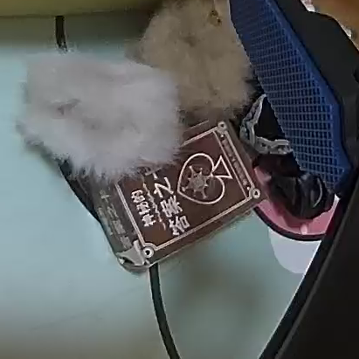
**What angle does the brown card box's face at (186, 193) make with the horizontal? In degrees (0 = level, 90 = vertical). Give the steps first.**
Normal (right, down, forward): x=0.48, y=-0.17, z=-0.86
Up: x=0.48, y=-0.17, z=-0.86
Result: 0°

